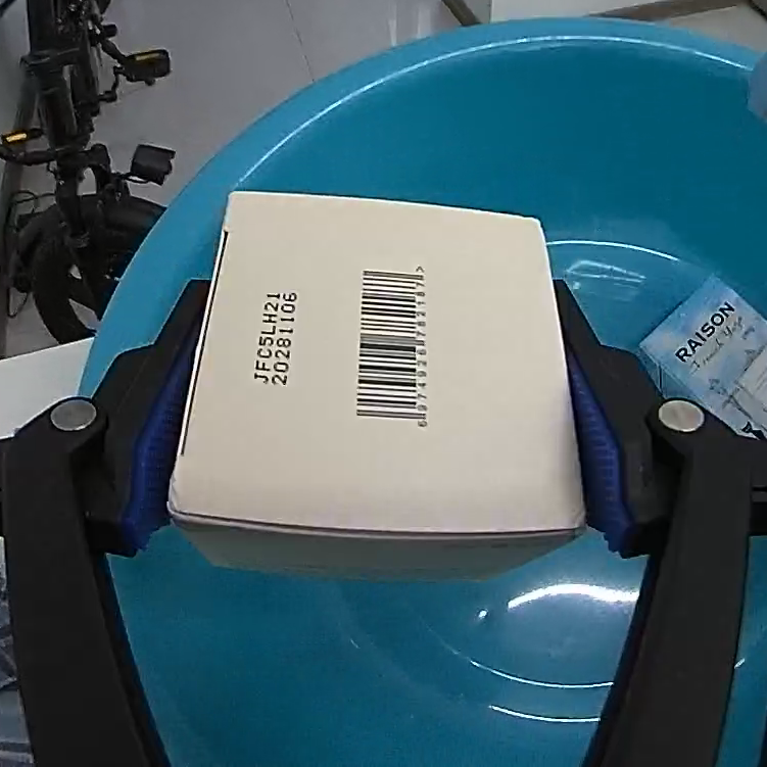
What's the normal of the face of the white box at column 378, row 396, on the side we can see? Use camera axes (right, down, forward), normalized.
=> (0.12, -0.37, -0.92)
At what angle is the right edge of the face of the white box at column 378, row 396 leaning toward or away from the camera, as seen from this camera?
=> 7° away
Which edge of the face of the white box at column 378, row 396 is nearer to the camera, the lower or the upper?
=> lower
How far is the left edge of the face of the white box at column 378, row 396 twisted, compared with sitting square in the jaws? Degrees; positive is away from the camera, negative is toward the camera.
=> -5
